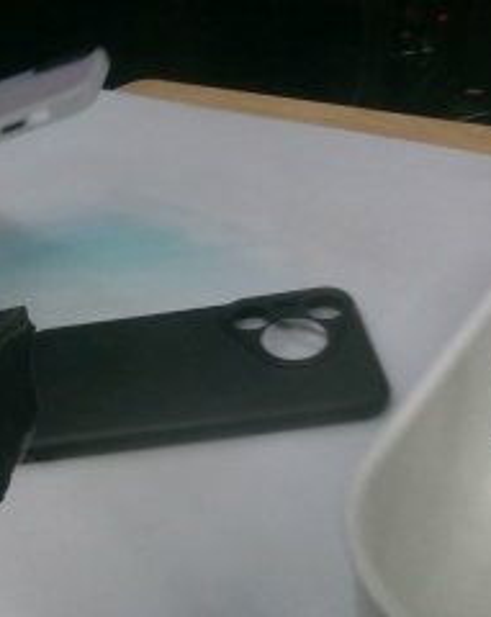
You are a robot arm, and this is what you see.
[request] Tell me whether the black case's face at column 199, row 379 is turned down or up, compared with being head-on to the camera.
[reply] up
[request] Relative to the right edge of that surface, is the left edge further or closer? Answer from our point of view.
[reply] further
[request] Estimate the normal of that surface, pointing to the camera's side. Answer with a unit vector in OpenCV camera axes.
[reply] [-0.11, -0.77, -0.63]
